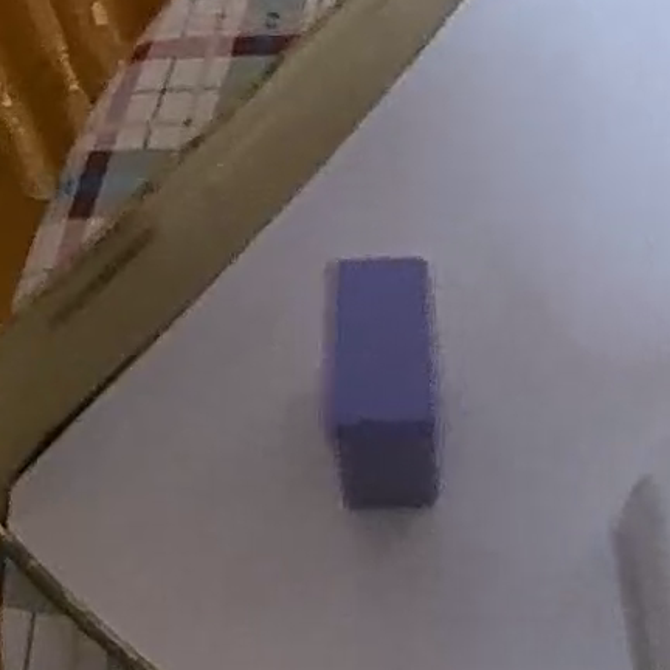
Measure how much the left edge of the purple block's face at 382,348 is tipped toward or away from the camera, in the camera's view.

1 deg away from the camera

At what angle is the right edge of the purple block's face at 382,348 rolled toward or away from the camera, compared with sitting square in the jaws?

4 deg toward the camera

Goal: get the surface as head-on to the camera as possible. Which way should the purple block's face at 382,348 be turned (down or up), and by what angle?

turn it 30 deg down

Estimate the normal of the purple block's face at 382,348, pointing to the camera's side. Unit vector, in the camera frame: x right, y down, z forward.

x=-0.06, y=-0.51, z=-0.86

